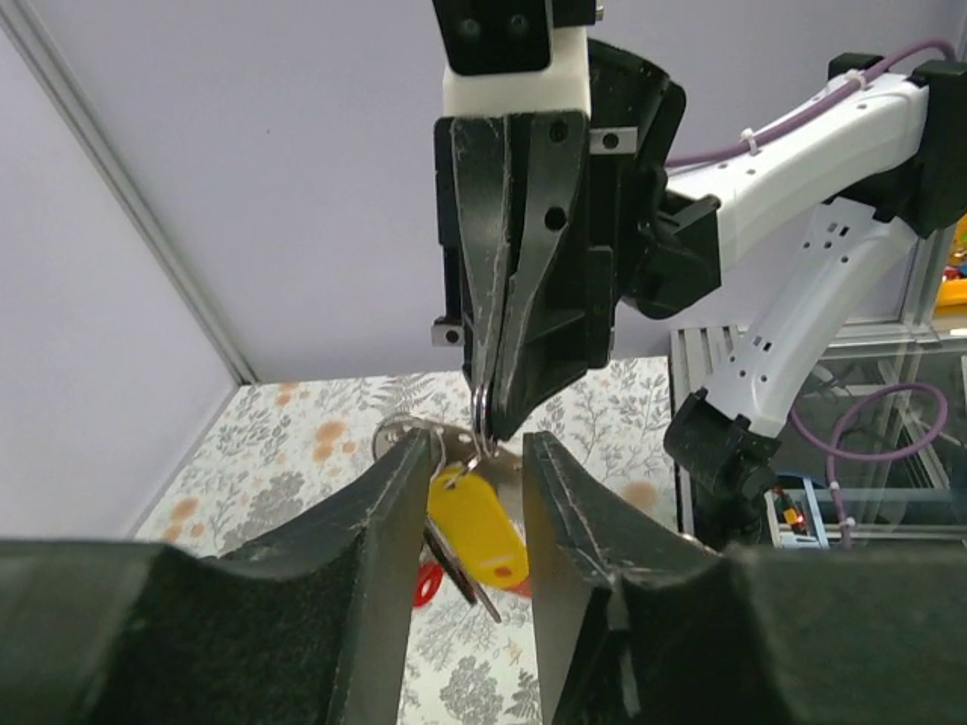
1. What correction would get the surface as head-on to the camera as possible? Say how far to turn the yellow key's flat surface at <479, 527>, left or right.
turn it 2° left
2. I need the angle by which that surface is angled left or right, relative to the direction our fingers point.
2° right
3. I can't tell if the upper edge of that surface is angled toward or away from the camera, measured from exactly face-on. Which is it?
toward the camera
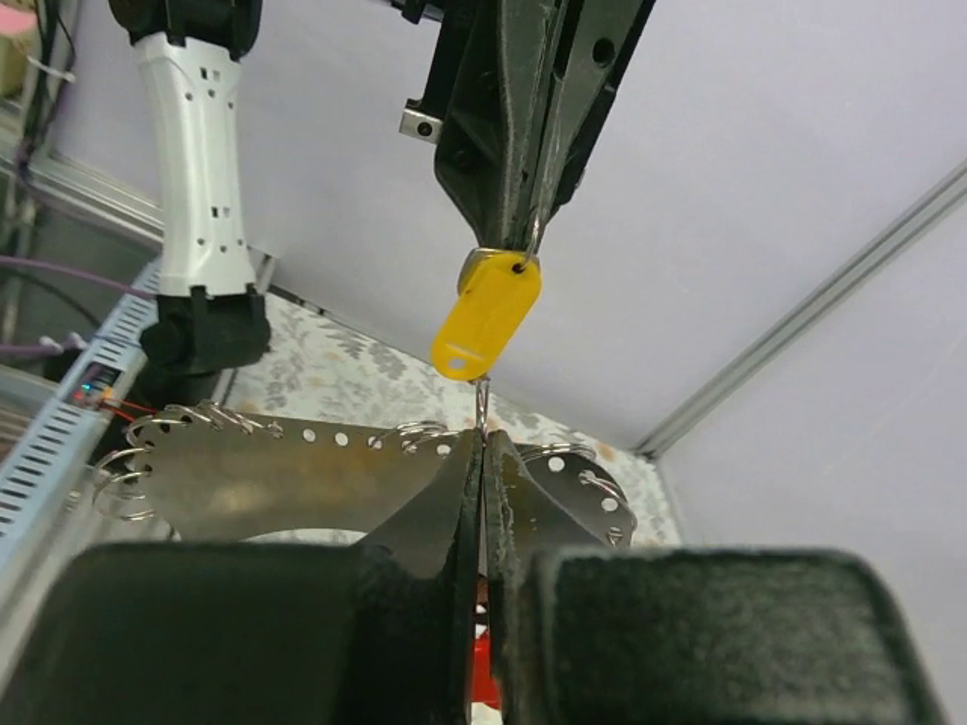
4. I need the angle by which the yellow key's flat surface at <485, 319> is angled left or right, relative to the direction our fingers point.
7° right
